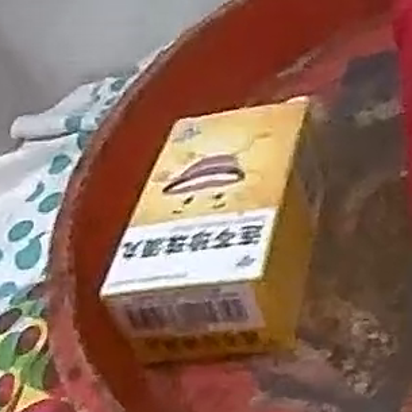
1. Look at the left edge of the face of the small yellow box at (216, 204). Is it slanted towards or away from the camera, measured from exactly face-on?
Away.
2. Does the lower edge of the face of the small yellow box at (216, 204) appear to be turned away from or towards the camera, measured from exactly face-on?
Towards.
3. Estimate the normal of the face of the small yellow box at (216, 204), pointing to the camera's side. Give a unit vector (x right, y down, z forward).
x=-0.34, y=-0.76, z=-0.56
